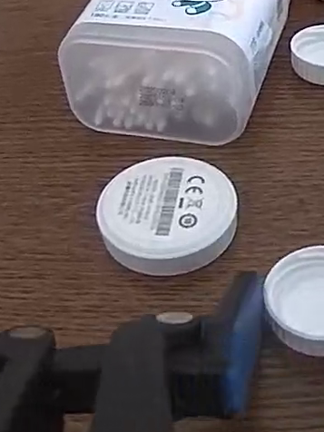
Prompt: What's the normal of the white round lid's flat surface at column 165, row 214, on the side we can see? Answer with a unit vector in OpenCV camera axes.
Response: [-0.11, -0.68, -0.72]

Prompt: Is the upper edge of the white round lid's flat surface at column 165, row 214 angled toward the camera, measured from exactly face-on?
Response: no

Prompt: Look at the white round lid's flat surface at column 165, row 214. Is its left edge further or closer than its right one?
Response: further

